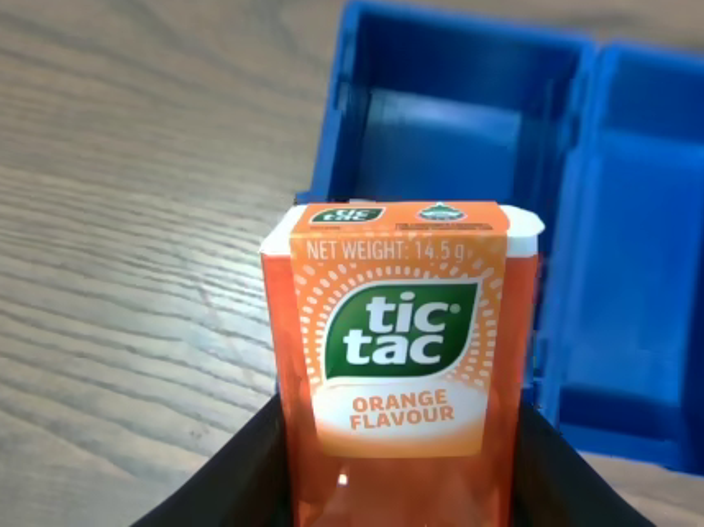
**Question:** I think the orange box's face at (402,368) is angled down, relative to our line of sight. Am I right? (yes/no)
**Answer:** yes

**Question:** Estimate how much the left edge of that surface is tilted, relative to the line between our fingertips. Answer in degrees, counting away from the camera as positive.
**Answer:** -4

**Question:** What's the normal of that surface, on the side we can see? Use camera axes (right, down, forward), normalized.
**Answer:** (-0.07, 0.32, -0.95)

